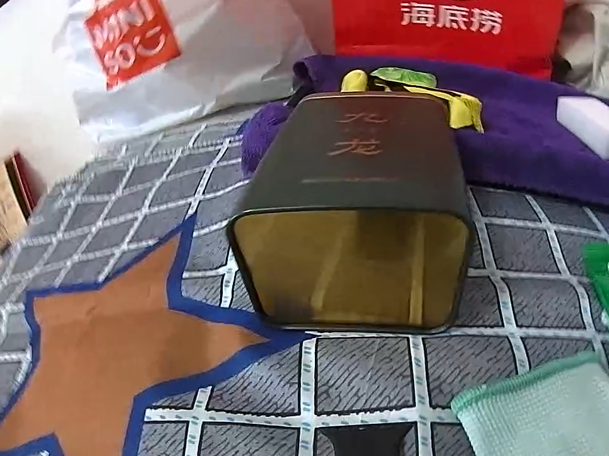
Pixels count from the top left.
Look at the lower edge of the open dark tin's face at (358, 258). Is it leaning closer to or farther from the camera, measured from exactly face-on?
Farther from the camera.
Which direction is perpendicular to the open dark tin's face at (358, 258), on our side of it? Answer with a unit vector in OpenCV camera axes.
(-0.16, 0.63, -0.76)
